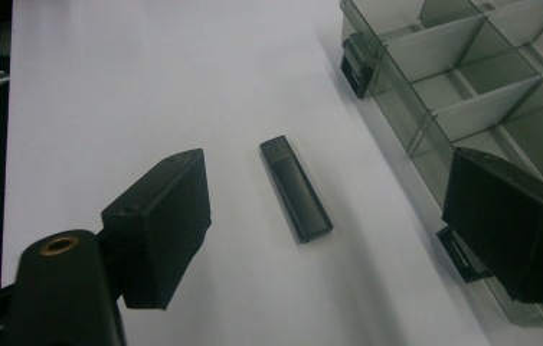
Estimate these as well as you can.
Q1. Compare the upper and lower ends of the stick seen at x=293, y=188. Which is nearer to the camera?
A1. The lower end.

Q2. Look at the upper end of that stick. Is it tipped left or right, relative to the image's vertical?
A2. Left.

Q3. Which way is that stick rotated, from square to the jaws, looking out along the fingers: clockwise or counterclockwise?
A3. Counterclockwise.

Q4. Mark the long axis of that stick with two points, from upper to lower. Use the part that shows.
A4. x=269, y=140 and x=318, y=237

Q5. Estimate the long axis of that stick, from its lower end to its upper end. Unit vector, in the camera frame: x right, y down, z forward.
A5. (-0.39, -0.81, 0.43)

